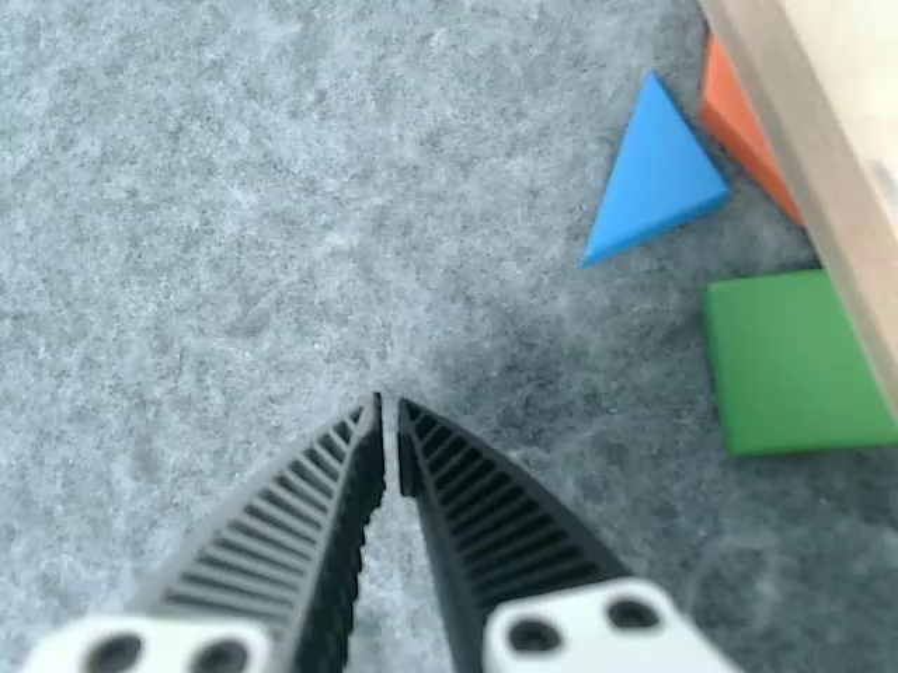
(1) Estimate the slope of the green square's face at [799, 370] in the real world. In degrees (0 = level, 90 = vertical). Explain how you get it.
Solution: Normal (right, down, forward): (-0.26, -0.08, -0.96)
Up: (-0.23, -0.11, -0.97)
Result: 3°
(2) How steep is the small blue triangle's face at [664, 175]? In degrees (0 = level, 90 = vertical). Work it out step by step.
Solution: Normal (right, down, forward): (-0.29, -0.09, -0.95)
Up: (-0.23, -0.11, -0.97)
Result: 4°
